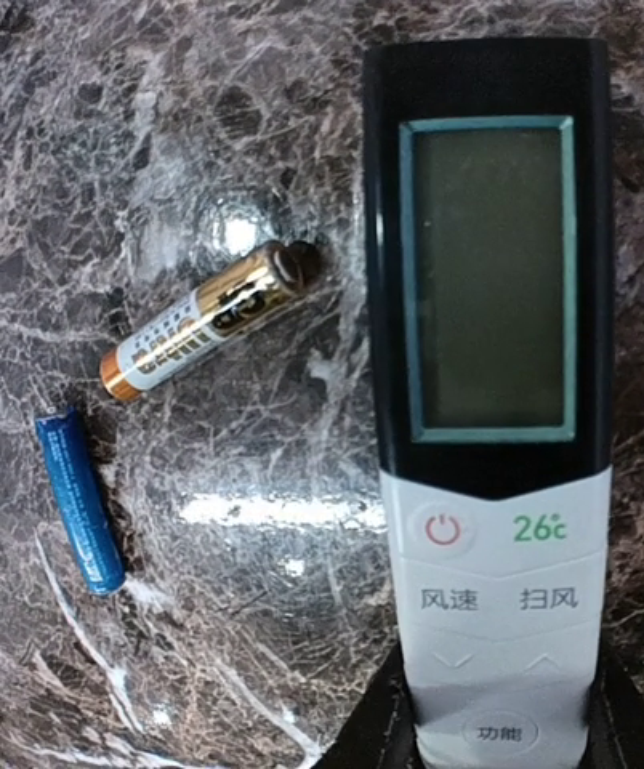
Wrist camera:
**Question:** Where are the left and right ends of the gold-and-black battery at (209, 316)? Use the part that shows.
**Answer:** (107, 391) and (314, 247)

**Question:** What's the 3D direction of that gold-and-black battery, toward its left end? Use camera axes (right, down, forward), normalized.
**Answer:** x=-0.80, y=0.43, z=0.41

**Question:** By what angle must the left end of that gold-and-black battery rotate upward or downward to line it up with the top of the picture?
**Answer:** Turn it 35 degrees upward.

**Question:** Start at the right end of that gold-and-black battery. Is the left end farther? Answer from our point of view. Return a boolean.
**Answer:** True

